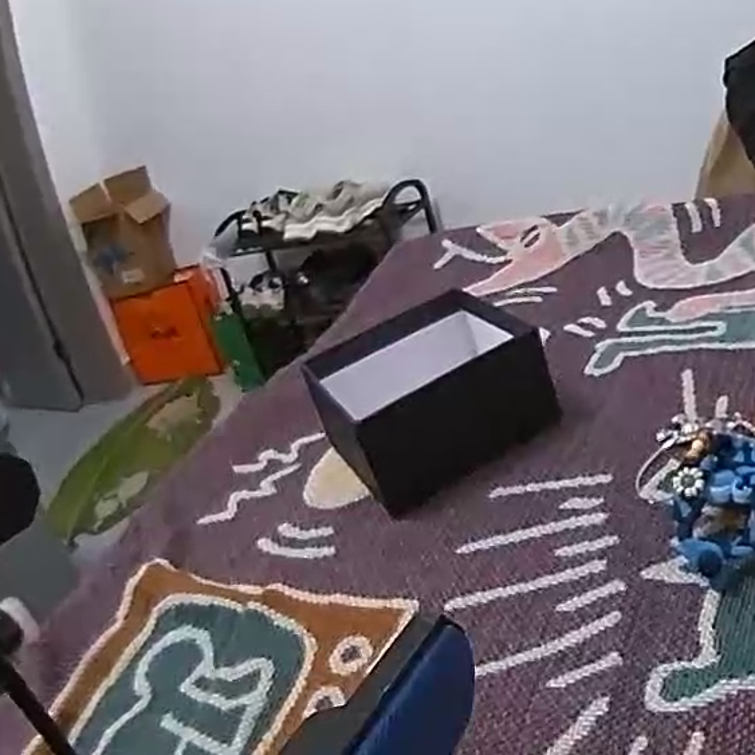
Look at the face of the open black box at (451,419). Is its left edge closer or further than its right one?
closer

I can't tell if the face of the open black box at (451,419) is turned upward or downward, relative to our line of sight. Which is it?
downward

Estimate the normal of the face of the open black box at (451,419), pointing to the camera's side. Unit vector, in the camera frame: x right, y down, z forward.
x=0.36, y=0.30, z=-0.89

